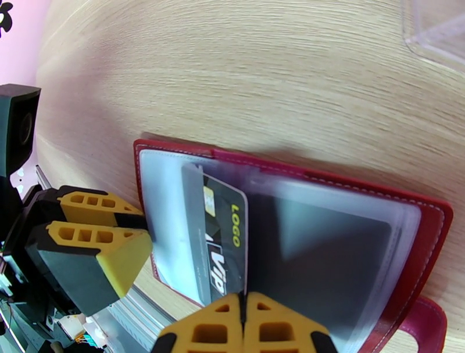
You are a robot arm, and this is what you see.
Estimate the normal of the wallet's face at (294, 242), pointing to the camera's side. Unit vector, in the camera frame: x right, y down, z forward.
x=-0.57, y=0.22, z=-0.79
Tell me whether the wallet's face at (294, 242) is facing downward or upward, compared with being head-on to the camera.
Down.
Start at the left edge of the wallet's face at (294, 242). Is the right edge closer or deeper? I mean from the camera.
Closer.
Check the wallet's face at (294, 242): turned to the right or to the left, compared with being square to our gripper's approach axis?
Left.
